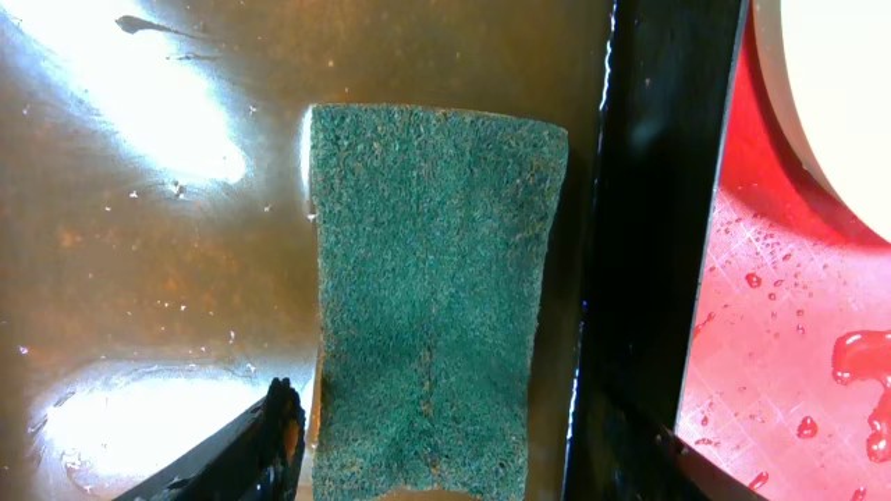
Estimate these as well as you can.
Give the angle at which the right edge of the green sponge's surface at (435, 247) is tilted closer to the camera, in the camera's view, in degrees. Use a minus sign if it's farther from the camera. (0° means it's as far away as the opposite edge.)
-8
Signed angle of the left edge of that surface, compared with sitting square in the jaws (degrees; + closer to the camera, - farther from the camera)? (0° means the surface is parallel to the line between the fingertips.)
9
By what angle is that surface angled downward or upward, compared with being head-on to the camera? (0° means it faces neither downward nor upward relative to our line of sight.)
16 degrees down
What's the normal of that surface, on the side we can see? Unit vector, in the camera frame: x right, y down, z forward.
(0.15, 0.27, -0.95)
